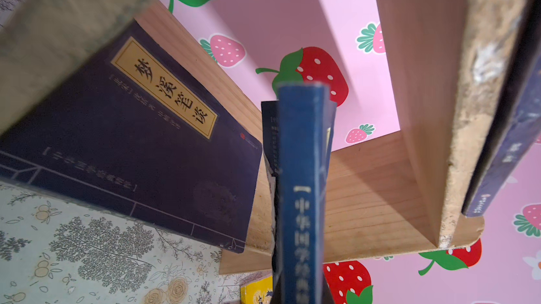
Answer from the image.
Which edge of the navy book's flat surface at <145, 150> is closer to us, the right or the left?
Left

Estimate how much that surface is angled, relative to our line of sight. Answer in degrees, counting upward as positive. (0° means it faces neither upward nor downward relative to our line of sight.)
21

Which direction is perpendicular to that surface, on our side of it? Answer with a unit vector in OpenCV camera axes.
(0.83, -0.30, -0.46)

